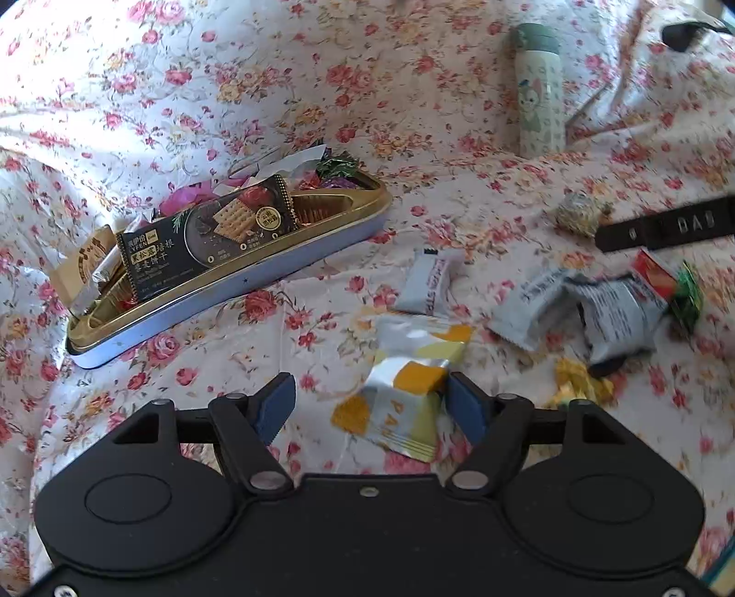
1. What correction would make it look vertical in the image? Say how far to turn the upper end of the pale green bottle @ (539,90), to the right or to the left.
Turn it 6 degrees to the right
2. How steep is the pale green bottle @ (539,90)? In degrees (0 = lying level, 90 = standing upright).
75 degrees
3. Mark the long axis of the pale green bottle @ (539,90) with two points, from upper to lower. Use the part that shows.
(530,22) and (543,160)
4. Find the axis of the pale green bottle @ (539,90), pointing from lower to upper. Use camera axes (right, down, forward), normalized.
x=-0.13, y=-0.88, z=-0.46
